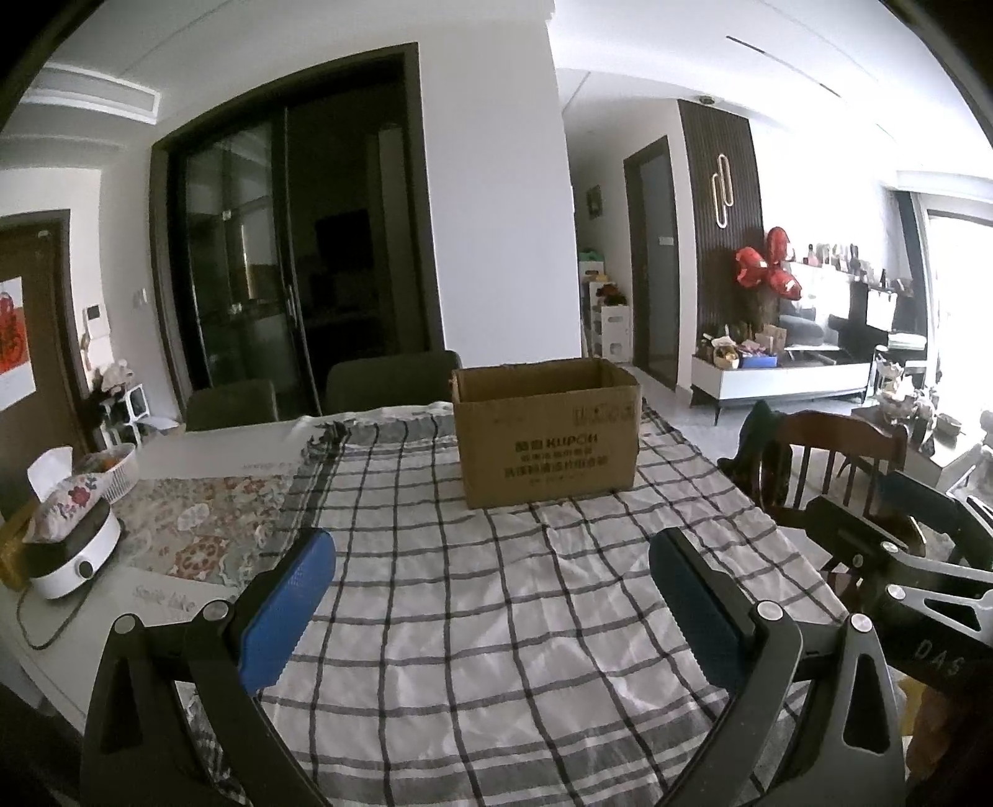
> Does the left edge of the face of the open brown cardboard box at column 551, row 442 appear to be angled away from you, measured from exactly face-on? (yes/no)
No.
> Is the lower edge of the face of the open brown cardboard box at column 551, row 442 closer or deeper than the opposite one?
Deeper.
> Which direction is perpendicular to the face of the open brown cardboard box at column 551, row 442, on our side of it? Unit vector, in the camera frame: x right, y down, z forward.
x=0.08, y=0.36, z=-0.93
